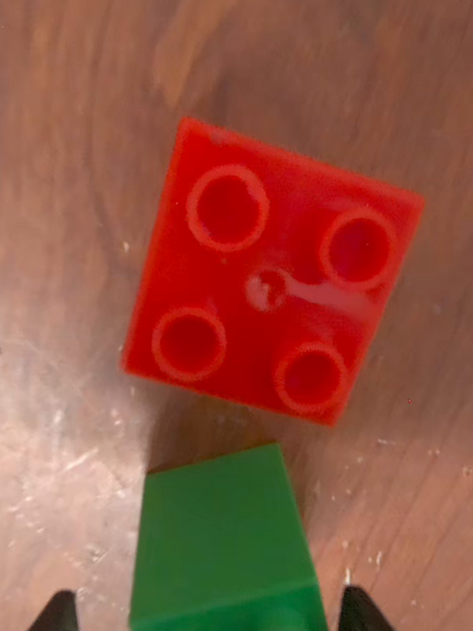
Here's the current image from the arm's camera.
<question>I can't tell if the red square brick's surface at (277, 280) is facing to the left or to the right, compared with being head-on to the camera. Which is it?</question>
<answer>To the right</answer>
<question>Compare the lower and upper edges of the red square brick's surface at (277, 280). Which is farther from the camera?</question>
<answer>The lower edge</answer>
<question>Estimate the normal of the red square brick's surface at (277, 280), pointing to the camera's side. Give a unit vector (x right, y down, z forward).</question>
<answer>x=0.11, y=0.35, z=-0.93</answer>
